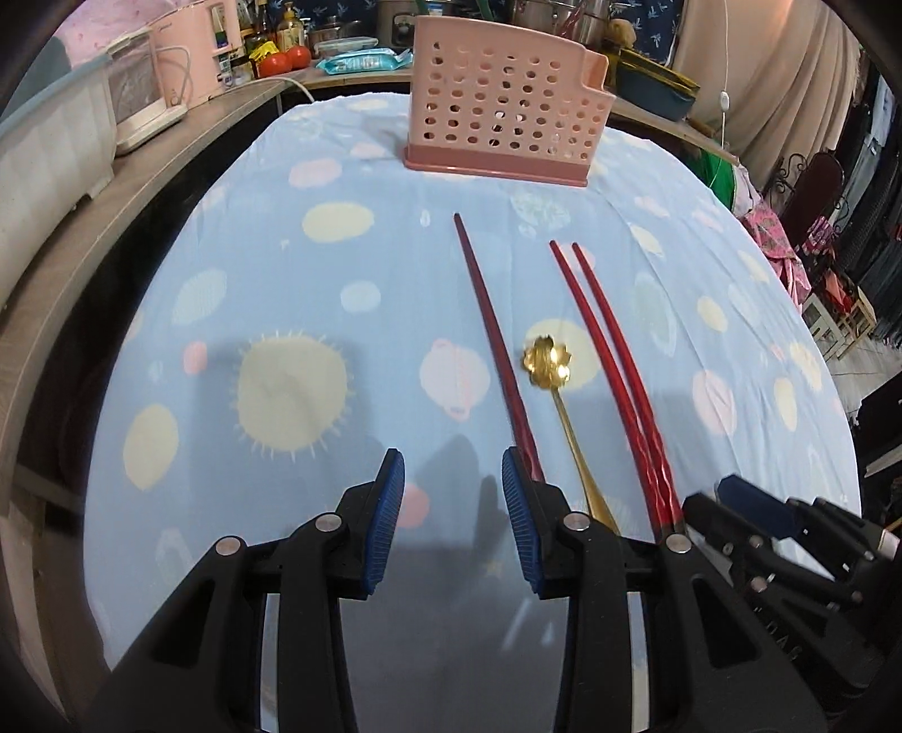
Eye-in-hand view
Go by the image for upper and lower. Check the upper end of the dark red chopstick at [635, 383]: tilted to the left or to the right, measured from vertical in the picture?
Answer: to the left
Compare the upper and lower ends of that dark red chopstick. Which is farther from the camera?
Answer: the upper end
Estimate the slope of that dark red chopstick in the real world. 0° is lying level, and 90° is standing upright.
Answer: 1°
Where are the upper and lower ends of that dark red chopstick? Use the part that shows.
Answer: [573, 243] and [676, 530]
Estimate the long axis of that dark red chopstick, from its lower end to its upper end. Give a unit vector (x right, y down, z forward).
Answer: x=-0.10, y=-0.85, z=0.51
